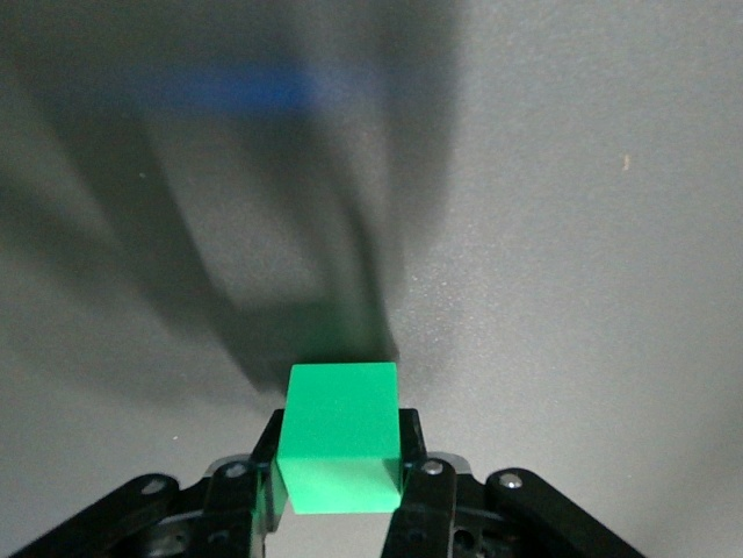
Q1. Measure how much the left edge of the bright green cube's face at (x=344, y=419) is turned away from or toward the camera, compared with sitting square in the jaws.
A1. toward by 1 degree

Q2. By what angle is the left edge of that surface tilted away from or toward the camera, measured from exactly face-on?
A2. away by 3 degrees

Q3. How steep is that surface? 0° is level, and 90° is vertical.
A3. 89 degrees

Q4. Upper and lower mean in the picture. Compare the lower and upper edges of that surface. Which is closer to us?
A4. lower

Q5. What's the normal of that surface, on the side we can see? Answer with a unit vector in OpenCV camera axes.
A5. (-0.01, -0.76, -0.65)

